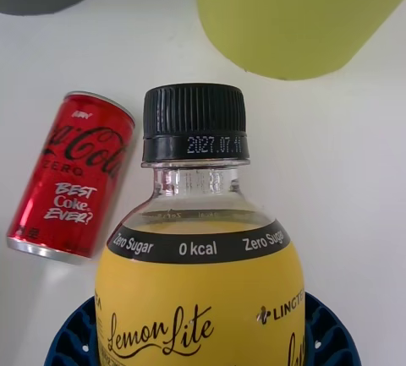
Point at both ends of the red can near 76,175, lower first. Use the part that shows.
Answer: 47,257 and 104,97
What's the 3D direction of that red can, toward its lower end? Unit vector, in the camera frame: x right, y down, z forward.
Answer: (-0.22, 0.93, -0.29)
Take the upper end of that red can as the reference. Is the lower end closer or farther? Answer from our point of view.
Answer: Closer
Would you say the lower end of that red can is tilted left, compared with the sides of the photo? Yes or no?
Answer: Yes
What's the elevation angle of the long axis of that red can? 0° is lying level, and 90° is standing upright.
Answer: 0 degrees
